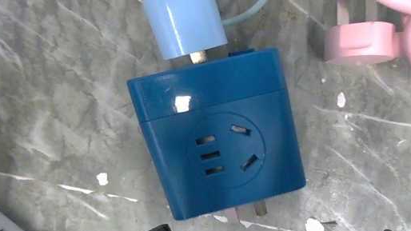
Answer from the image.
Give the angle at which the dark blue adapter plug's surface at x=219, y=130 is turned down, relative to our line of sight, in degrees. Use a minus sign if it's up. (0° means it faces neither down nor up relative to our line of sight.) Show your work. Normal (right, down, forward): (-0.03, 0.03, -1.00)
Result: 4
